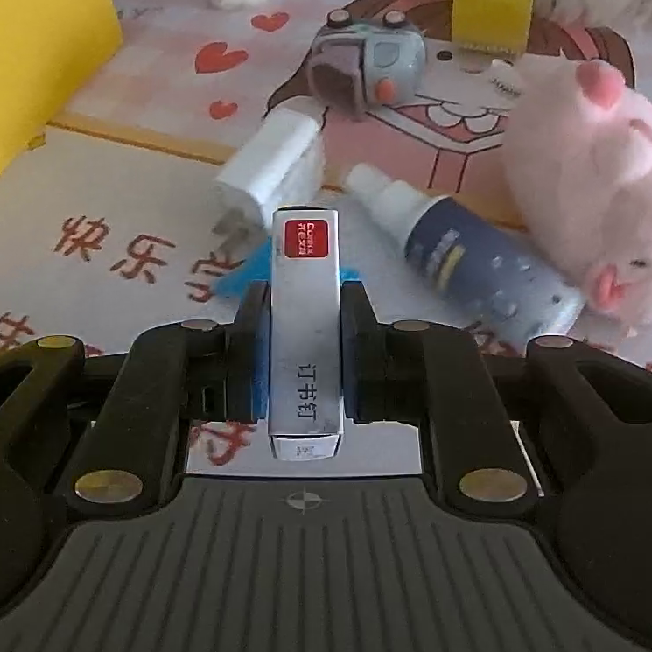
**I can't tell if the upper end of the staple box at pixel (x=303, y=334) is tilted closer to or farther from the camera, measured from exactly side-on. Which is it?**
Farther

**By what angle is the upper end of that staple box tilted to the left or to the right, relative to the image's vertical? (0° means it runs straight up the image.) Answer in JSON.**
{"direction": "none", "degrees": 0}

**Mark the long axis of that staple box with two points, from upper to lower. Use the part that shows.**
(x=304, y=206) and (x=302, y=462)

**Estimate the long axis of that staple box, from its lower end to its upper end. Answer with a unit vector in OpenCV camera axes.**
(-0.01, -0.88, 0.47)

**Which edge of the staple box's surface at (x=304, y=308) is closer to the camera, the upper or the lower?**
The lower edge

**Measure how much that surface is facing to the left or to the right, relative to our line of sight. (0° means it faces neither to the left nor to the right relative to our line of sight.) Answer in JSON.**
{"direction": "left", "degrees": 4}

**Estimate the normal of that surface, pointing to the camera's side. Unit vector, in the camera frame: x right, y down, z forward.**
(-0.03, -0.49, -0.87)

